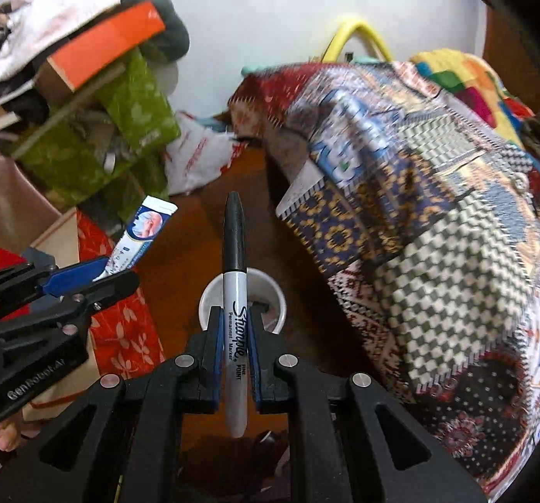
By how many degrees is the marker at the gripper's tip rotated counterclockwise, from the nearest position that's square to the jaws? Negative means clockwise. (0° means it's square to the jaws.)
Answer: 1
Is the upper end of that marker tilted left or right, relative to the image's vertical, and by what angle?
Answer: 1 degree left
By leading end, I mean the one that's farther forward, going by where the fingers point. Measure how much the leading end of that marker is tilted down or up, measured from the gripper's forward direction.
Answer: 59 degrees up
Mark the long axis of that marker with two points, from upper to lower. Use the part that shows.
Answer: column 233, row 191 and column 236, row 437
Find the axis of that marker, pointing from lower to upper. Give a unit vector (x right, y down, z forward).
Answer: [-0.06, -0.95, 0.29]
